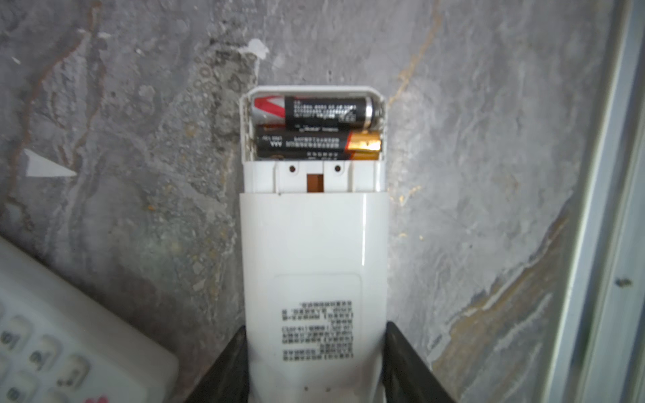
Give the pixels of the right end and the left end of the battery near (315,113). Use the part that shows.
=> (379,116) and (250,111)
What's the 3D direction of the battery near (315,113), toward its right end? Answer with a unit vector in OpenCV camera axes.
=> [1.00, 0.03, 0.07]
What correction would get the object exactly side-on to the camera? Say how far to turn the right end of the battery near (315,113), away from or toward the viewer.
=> Turn it 2 degrees toward the viewer.
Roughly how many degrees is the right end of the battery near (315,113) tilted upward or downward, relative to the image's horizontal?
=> 2 degrees down.
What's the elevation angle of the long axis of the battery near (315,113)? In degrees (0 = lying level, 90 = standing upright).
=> 1 degree.
